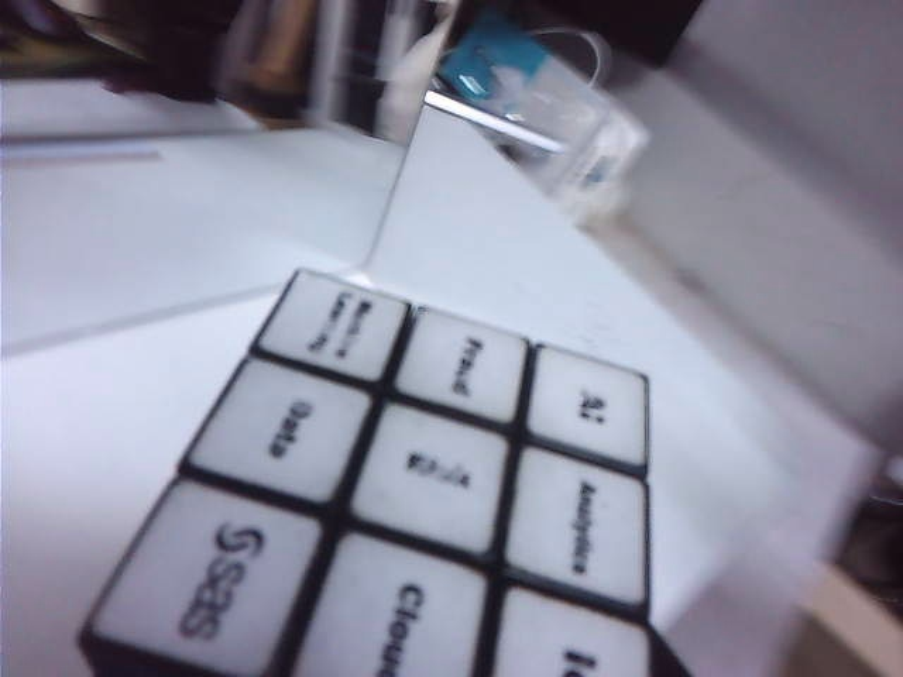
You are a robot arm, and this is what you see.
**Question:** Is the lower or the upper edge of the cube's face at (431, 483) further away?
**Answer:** upper

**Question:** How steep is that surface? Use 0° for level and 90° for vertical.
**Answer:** 17 degrees

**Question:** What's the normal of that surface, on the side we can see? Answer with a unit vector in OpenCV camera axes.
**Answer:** (0.19, -0.71, -0.68)

